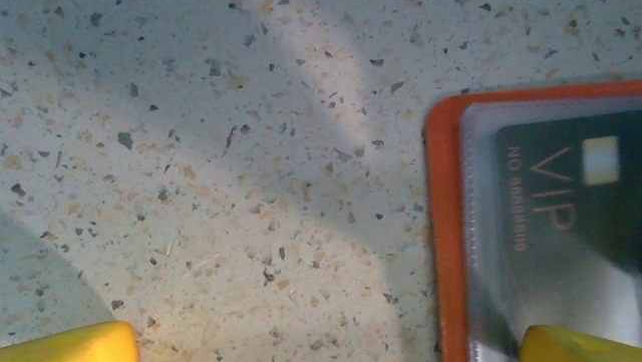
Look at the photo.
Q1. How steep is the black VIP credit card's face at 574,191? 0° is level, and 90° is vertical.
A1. 5 degrees

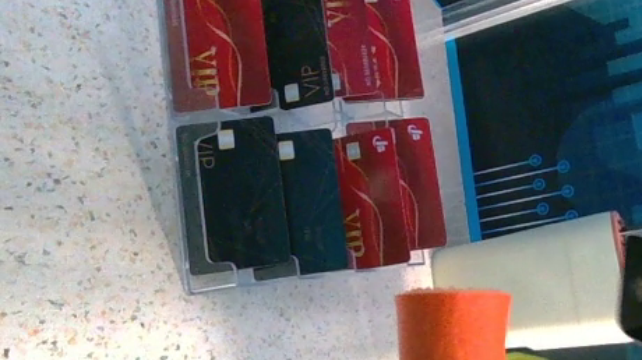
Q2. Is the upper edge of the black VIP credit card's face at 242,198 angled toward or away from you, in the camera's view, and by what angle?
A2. Away by 11 degrees

